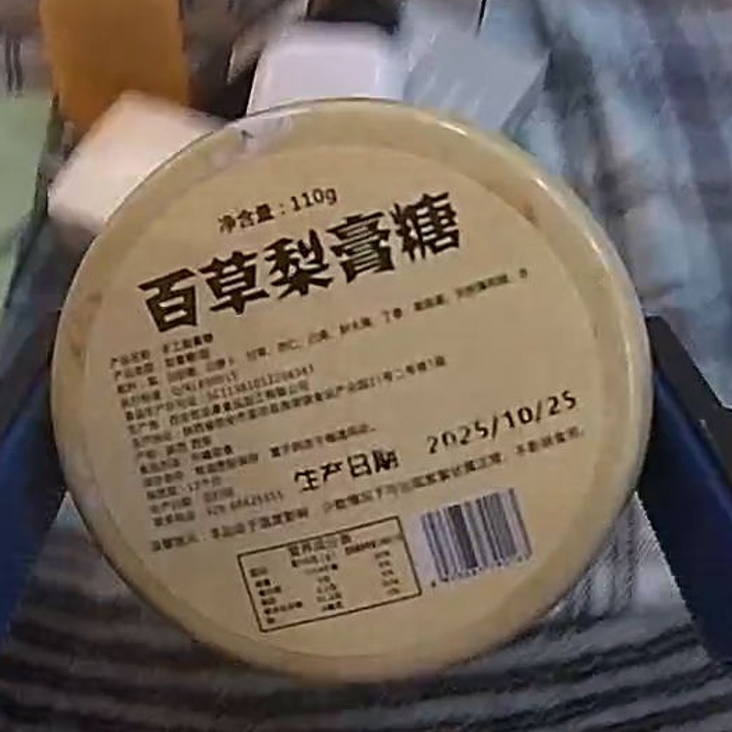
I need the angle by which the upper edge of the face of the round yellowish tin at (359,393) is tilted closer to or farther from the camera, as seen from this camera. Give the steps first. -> Normal (right, down, forward): [-0.07, -0.05, -1.00]
Result: farther by 1 degree
